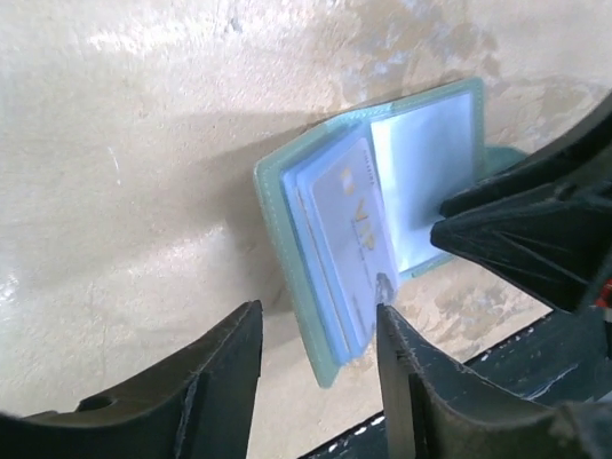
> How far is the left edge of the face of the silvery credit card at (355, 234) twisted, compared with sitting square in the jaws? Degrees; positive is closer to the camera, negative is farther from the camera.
62
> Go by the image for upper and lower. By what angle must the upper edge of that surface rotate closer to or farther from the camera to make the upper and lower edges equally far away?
turn it 2° closer to the camera
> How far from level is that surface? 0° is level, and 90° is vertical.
38°
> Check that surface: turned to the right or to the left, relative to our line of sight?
right
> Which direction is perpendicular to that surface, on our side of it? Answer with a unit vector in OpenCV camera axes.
(0.85, -0.02, -0.52)
